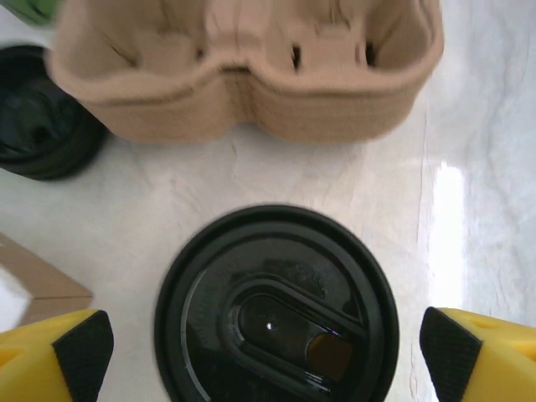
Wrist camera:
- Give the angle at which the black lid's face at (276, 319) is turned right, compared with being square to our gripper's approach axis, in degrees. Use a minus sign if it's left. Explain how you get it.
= Normal (right, down, forward): (-0.04, -0.23, -0.97)
Fingers: (-0.02, -0.44, 0.90)
Result: -4
